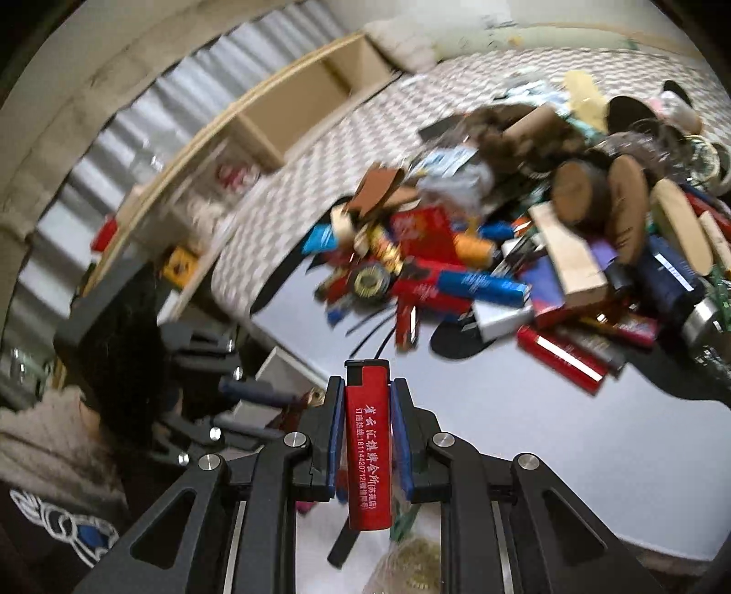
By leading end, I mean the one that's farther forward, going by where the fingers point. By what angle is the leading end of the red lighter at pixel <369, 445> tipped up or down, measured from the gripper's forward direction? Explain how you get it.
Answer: Ends: upper <365, 359>; lower <373, 530>
Axis, lower to upper (right, down, forward): [-0.04, -0.93, 0.36]
Fingers: [0.01, -0.20, 0.98]
Result: up by 57 deg
